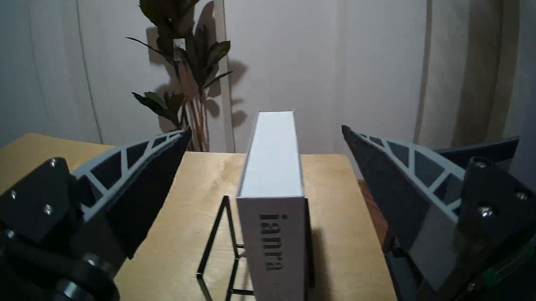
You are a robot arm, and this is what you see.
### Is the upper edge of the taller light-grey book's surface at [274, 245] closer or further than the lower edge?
closer

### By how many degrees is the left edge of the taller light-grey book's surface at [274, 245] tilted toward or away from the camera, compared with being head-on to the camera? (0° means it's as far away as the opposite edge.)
away by 4°

